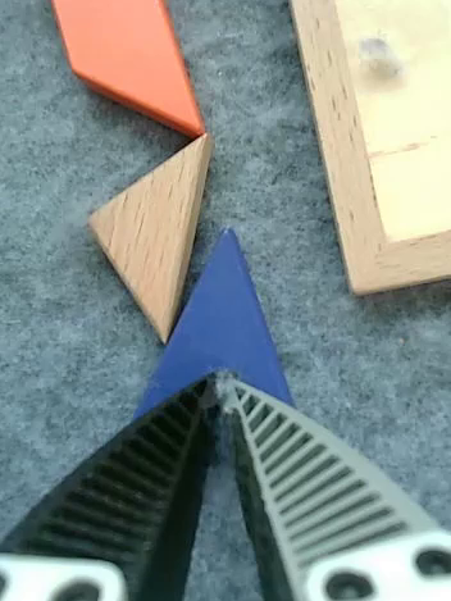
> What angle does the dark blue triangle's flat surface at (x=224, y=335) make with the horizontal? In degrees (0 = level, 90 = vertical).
1°.
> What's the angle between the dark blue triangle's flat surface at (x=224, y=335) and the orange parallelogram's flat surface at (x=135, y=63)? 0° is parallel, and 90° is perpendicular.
1°.
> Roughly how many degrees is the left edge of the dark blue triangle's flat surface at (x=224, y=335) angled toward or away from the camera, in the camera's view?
Away by 9°.
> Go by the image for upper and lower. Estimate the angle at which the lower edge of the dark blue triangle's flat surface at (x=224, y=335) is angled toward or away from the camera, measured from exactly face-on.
0°.
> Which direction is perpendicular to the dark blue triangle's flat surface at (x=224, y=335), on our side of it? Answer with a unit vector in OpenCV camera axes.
(-0.16, -0.05, -0.99)
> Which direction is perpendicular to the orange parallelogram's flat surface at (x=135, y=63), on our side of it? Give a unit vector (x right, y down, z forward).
(-0.18, -0.04, -0.98)
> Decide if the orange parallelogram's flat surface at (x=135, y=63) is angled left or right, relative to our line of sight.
Left.
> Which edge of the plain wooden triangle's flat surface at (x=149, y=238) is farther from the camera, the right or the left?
Left.
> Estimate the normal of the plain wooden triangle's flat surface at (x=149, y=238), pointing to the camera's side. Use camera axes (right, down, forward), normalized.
(-0.16, -0.06, -0.98)
